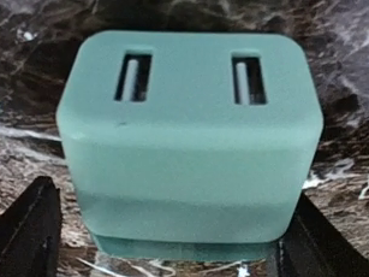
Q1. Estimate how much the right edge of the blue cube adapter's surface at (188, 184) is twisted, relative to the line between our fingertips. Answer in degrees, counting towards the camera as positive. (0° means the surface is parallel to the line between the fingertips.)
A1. 3

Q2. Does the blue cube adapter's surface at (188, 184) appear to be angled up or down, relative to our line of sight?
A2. down

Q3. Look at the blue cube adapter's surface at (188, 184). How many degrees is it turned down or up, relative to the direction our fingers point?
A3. 0 degrees

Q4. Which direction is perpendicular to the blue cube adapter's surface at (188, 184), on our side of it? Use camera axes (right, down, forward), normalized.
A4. [-0.02, 0.72, -0.69]

